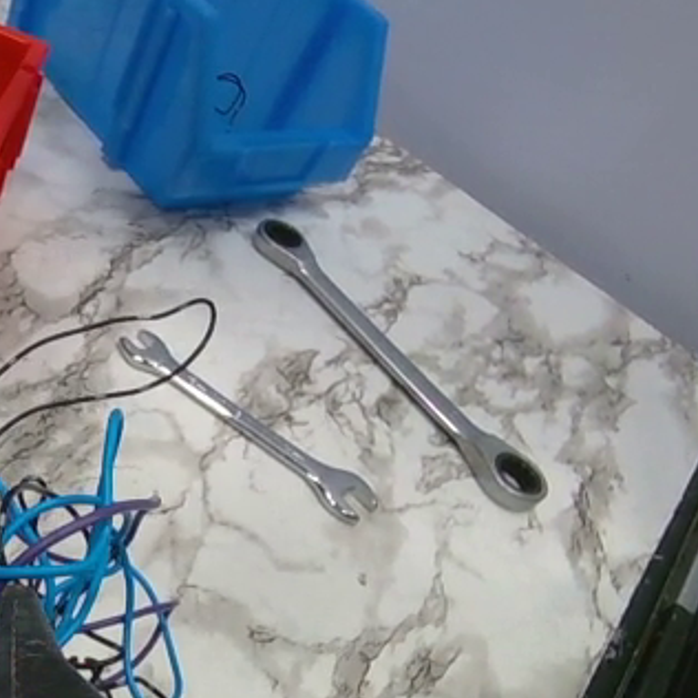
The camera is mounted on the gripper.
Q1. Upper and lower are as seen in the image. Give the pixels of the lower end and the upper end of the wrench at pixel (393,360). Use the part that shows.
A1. (534,506) and (261,224)

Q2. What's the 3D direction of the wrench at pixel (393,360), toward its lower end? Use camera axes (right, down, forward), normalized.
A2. (0.64, 0.70, -0.31)

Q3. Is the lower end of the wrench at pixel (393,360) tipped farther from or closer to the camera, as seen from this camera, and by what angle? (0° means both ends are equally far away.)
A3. Closer by 17°

